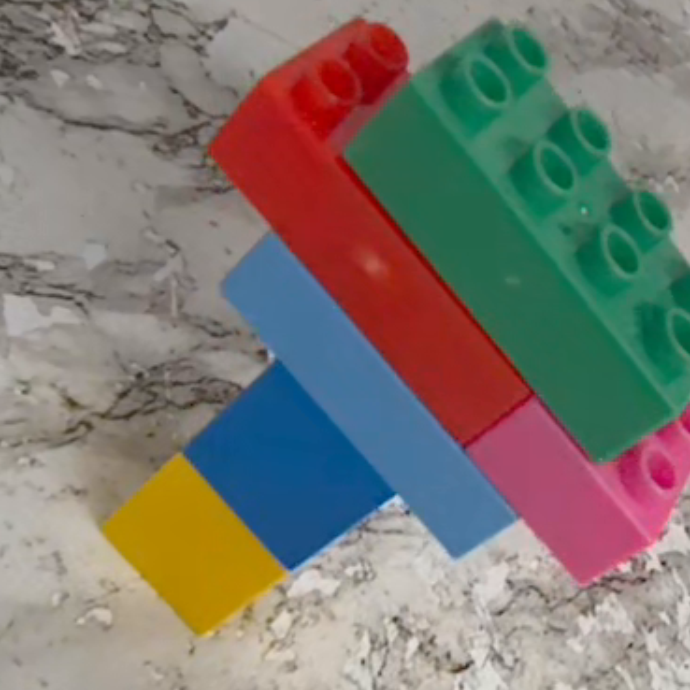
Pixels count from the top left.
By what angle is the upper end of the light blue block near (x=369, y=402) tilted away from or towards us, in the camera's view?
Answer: 8° towards
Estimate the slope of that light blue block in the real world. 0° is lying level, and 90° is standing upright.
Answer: 2°
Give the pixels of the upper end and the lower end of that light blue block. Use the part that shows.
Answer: (x=244, y=257) and (x=491, y=544)
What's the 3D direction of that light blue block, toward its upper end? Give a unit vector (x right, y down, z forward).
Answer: (-0.67, -0.74, -0.09)
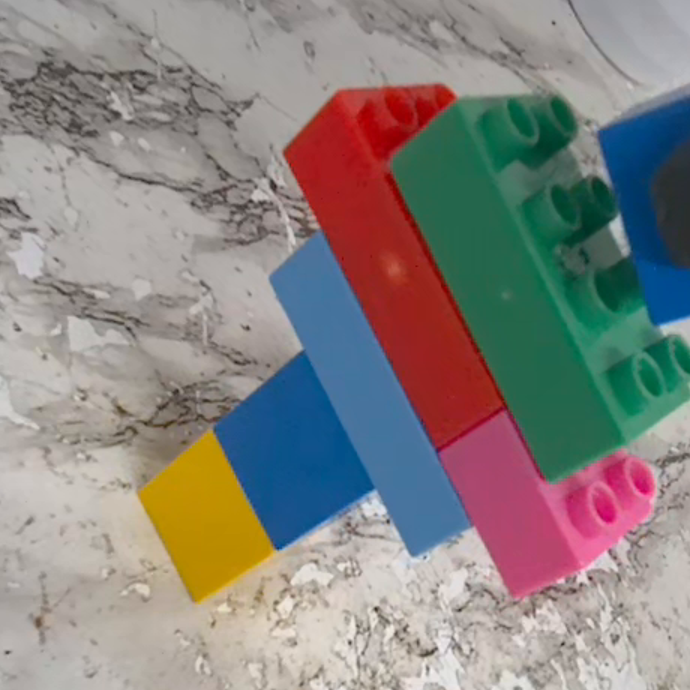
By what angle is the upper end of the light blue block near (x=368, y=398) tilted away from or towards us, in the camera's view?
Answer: 1° away
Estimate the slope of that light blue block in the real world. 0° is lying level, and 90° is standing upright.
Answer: 3°
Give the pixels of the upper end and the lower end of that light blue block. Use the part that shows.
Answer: (x=290, y=251) and (x=445, y=541)
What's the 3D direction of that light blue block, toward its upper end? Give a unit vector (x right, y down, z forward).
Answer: (-0.49, -0.87, 0.08)
